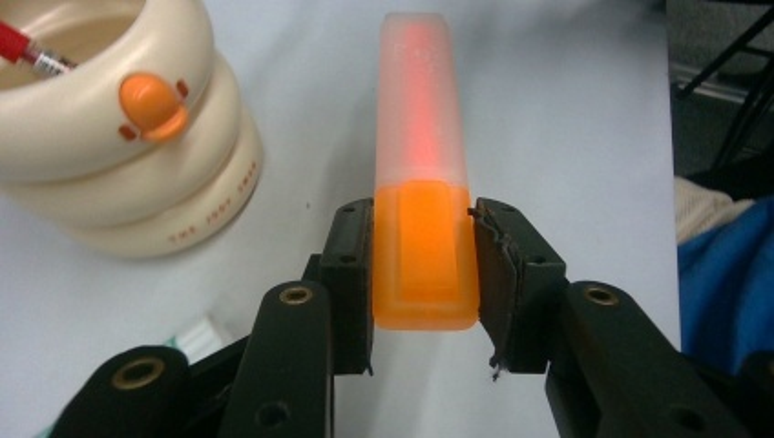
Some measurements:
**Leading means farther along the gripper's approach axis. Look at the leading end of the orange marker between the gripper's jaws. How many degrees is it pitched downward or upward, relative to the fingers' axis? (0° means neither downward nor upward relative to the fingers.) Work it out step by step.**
Ends: upper (414, 13); lower (427, 330)
Axis, lower to upper (right, down, forward): x=0.00, y=-0.89, z=0.45
Fingers: x=0.00, y=-0.30, z=0.95
Result: up by 46 deg

